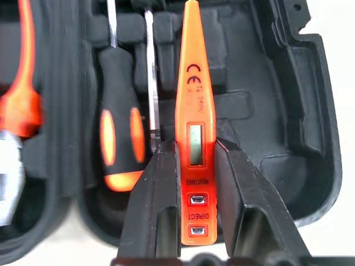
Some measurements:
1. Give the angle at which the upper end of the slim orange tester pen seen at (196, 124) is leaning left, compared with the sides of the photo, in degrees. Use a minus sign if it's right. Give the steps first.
Ends: upper (191, 0); lower (200, 245)
Result: 2
